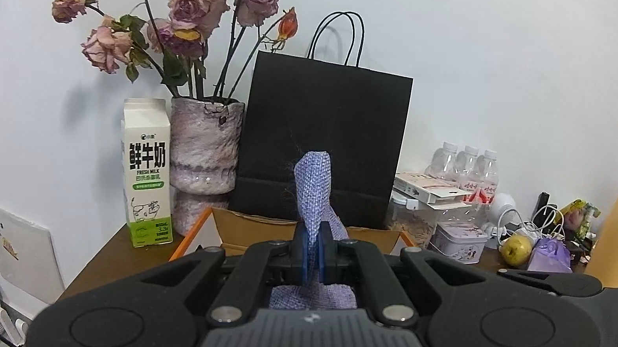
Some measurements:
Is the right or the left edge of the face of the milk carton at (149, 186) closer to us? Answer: Left.
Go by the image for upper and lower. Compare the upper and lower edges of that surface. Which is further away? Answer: Lower.
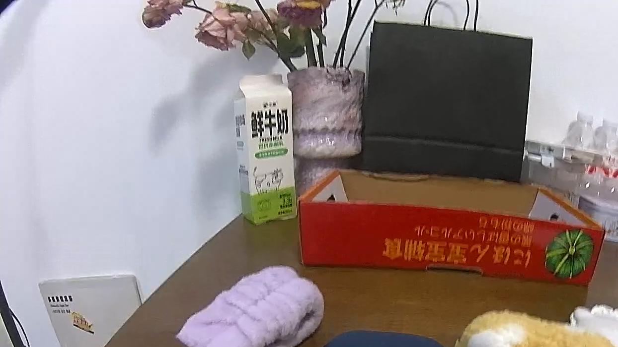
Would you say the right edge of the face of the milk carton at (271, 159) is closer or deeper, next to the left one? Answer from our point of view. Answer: Deeper.
